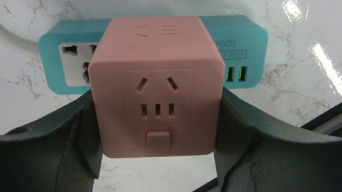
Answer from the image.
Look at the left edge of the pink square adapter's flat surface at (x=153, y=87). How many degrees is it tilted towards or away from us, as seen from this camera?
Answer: 0 degrees.
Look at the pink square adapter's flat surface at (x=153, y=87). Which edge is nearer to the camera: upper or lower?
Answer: Upper.
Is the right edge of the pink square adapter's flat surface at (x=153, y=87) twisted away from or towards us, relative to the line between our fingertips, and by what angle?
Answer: 2 degrees away.
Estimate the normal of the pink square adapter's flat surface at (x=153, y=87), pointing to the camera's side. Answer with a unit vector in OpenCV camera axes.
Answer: [0.07, 0.55, -0.83]
